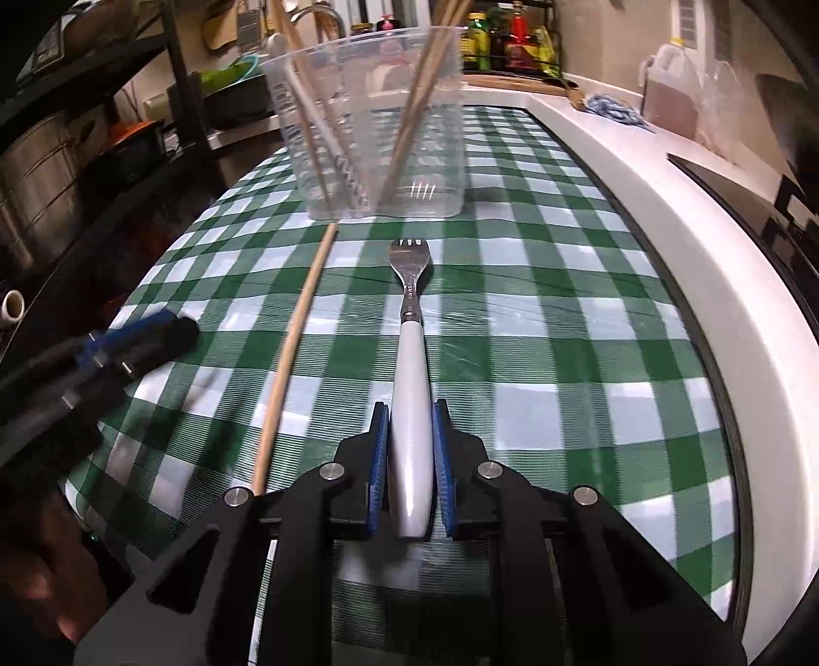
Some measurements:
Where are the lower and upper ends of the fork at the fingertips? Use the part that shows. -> 412,537 and 410,239
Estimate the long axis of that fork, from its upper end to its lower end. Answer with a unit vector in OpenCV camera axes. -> (0.00, 0.72, -0.69)
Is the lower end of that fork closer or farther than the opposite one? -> closer
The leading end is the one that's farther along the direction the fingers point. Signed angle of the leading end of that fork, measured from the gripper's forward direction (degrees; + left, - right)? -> 0
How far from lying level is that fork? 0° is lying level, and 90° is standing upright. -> 4 degrees
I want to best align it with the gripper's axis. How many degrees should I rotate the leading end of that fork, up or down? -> turn it 32 degrees down
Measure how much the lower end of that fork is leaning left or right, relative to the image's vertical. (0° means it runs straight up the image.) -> 0 degrees
